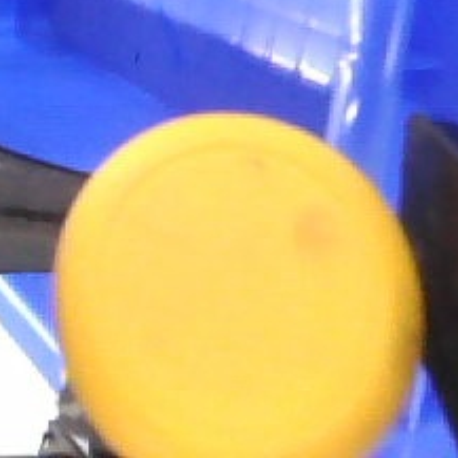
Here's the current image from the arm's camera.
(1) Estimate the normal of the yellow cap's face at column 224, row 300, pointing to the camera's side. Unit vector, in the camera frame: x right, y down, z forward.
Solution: x=0.05, y=-0.19, z=-0.98
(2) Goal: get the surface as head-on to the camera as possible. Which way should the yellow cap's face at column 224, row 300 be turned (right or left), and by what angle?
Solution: Turn it left by 3°.
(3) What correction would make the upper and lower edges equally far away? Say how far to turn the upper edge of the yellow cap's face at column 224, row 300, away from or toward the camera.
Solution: Turn it toward the camera by 7°.
